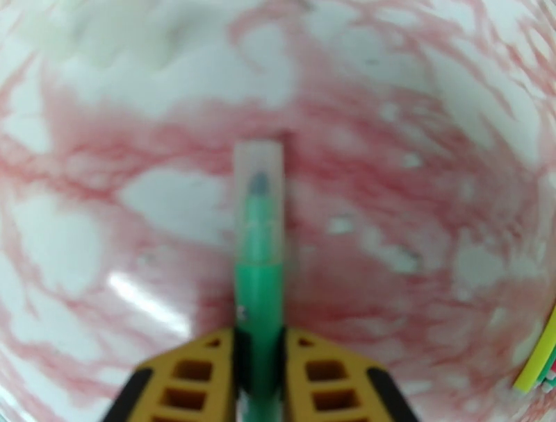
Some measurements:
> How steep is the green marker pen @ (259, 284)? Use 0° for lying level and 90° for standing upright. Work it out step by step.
Ends: upper (262, 140); lower (255, 421)
Axis, lower to upper (right, down, forward): (0.02, -1.00, 0.03)
Up: (0.03, 0.02, -1.00)
Result: 3°
